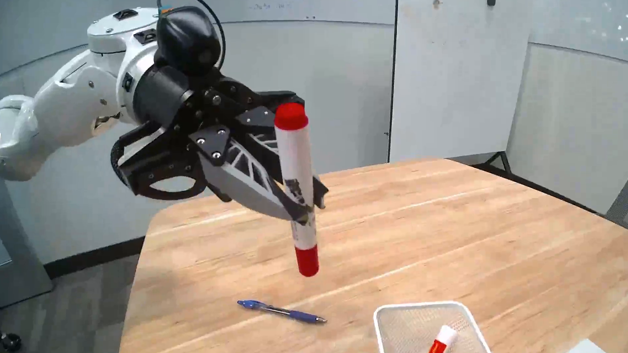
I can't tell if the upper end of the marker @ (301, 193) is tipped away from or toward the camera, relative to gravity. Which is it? toward
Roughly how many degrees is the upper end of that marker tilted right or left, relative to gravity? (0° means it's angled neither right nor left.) 2° left
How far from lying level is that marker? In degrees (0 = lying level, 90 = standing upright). 75°
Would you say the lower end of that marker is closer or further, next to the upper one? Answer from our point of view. further
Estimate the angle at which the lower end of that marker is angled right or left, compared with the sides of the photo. 7° right
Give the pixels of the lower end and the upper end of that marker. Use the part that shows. (311, 276) and (290, 103)
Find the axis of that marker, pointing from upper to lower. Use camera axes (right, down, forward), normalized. x=0.05, y=0.82, z=0.57
